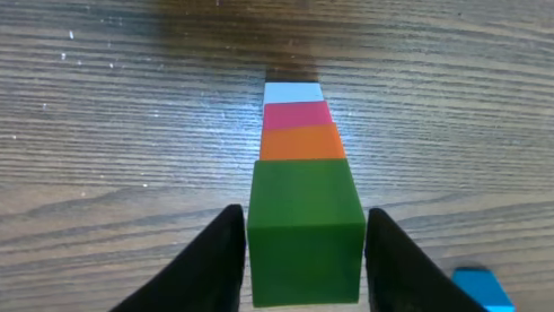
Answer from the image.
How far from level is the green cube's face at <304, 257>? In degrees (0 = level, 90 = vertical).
6 deg.
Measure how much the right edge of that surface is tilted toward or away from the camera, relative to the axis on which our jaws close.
4 deg away.
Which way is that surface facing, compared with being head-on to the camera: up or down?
Down.
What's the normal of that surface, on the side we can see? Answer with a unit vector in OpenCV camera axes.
x=-0.01, y=0.40, z=-0.92
